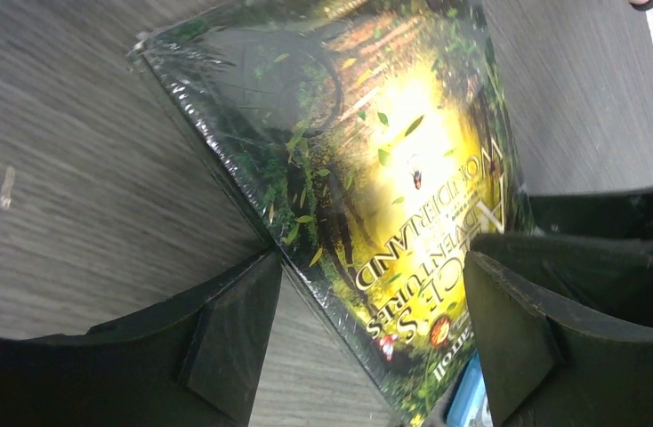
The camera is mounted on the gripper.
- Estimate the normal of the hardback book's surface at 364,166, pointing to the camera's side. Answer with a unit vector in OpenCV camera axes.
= [0.52, 0.16, -0.84]
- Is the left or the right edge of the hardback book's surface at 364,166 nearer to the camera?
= left
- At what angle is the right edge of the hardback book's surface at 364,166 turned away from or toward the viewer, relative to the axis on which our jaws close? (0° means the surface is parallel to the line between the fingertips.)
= 38 degrees away
